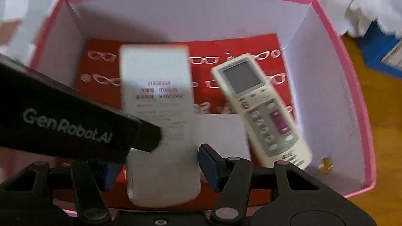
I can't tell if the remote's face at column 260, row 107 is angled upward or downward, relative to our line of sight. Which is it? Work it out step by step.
Normal (right, down, forward): x=0.00, y=-0.46, z=-0.89
Result: Upward
